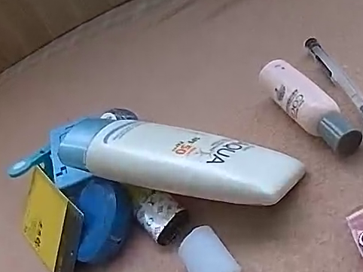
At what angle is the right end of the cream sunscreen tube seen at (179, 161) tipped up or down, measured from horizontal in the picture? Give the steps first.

Ends: right (300, 187); left (59, 139)
Result: down by 11°

